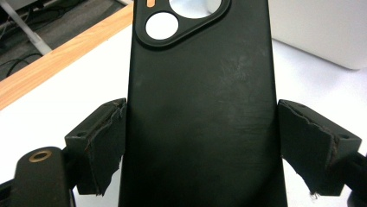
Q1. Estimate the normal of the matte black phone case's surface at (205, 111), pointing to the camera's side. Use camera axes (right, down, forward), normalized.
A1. x=0.03, y=-0.18, z=-0.98

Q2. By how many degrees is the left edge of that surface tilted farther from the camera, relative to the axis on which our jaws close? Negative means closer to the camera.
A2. -2

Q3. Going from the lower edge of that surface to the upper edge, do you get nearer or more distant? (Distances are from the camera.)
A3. more distant

